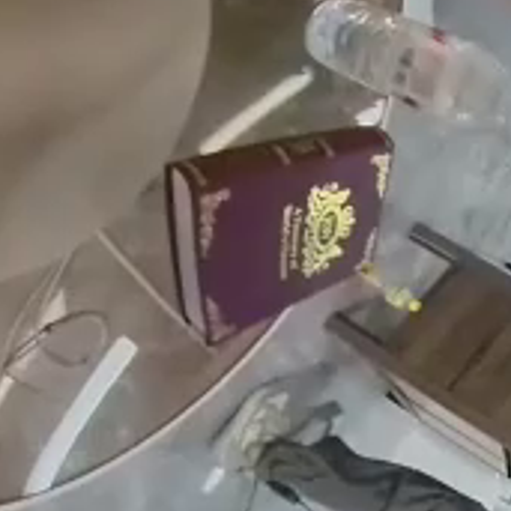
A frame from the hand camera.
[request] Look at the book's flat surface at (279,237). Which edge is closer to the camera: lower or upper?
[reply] the upper edge
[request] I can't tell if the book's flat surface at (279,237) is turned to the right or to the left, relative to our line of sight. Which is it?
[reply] to the right
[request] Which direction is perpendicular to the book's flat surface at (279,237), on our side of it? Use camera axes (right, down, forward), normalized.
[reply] [0.59, 0.41, -0.70]
